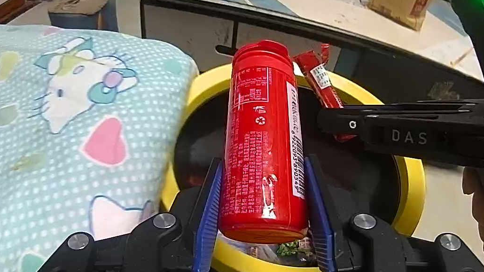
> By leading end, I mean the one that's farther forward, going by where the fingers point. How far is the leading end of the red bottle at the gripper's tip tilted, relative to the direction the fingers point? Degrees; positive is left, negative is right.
-1
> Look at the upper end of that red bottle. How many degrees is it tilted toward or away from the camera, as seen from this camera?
35° away from the camera
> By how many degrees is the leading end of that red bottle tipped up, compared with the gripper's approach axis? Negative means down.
36
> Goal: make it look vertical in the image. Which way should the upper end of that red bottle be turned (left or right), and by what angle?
0°
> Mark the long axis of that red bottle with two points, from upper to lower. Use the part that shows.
column 263, row 40 and column 263, row 244
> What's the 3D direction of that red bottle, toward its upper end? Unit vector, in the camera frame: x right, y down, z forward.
x=0.04, y=-0.85, z=0.52
